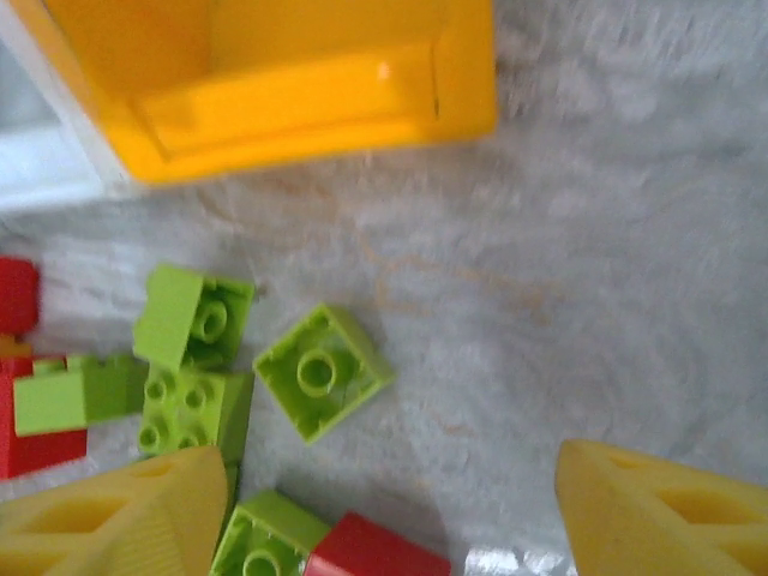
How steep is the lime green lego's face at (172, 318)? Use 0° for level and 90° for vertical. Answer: 1°
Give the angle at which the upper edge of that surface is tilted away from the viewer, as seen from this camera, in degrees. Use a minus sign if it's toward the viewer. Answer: 1
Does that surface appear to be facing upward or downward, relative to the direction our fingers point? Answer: upward
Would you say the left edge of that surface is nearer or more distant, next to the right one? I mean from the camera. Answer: more distant
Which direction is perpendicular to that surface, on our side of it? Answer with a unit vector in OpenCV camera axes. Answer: (-0.26, -0.07, -0.96)
